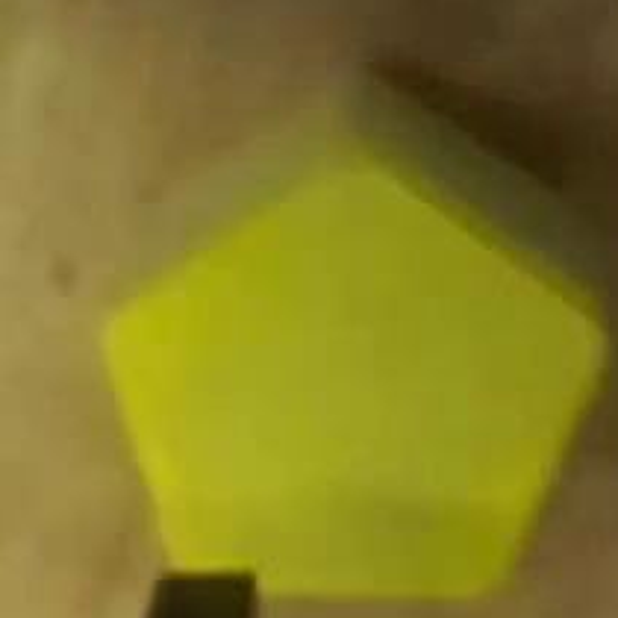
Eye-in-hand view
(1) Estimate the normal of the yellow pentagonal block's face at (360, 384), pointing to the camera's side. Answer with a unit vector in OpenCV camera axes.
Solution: x=-0.04, y=0.30, z=-0.95
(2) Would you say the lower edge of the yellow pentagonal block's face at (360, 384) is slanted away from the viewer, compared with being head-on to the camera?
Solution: yes
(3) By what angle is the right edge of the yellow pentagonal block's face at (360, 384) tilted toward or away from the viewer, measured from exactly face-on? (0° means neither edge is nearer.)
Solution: toward by 1 deg
